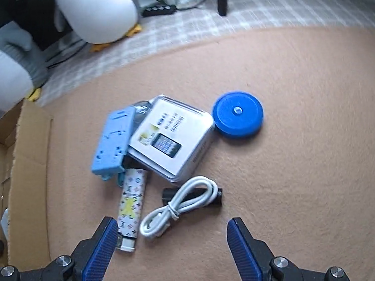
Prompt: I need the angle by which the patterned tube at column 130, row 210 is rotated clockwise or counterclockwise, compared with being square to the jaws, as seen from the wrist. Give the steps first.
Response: Ends: upper column 135, row 168; lower column 126, row 252
Axis, lower to upper (right, down, forward): x=0.06, y=-0.92, z=0.40
Fingers: x=-0.08, y=-0.13, z=0.99
Result: clockwise by 5 degrees

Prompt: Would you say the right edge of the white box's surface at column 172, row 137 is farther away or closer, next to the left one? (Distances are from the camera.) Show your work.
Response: Normal (right, down, forward): x=-0.27, y=-0.41, z=-0.87
Result: closer

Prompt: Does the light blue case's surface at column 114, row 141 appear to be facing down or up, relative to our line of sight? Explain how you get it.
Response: Normal (right, down, forward): x=-0.33, y=-0.58, z=-0.74
Result: up

